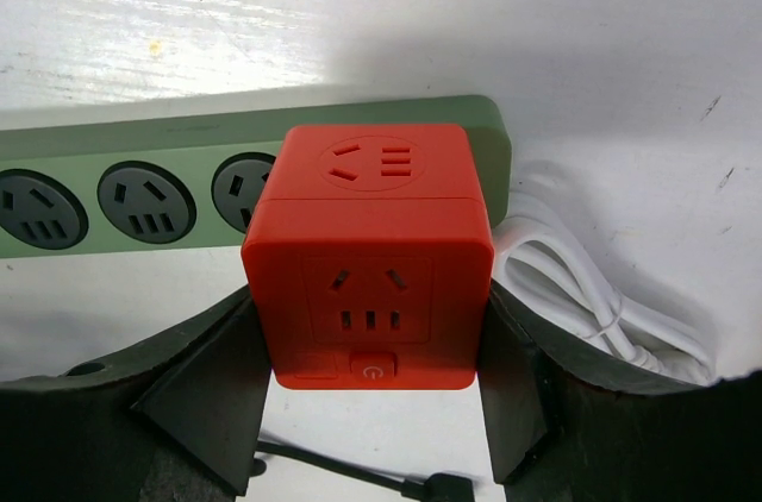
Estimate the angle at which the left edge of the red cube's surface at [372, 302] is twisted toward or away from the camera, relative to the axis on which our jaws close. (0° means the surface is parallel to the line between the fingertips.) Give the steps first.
Normal (right, down, forward): [-0.02, 0.62, -0.79]
Line between the fingertips: [1.00, 0.00, -0.03]
Result: 1° toward the camera
